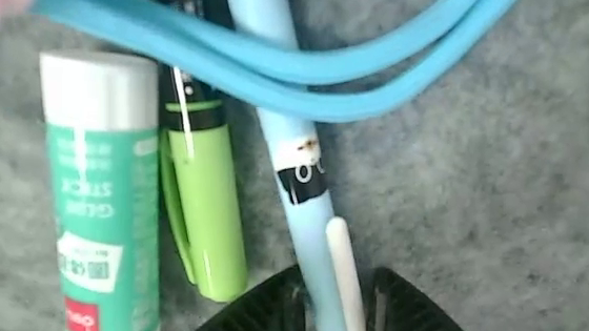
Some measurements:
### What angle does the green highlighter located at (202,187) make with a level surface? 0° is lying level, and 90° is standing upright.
1°.

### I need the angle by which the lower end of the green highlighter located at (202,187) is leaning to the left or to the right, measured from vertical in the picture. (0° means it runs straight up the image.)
9° to the right.

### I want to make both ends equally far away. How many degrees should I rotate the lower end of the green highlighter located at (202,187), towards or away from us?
Turn it 18° towards us.

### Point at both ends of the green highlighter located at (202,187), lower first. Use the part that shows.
(221,303) and (181,65)

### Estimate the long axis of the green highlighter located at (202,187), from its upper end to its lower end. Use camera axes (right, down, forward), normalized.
x=0.08, y=0.96, z=0.27

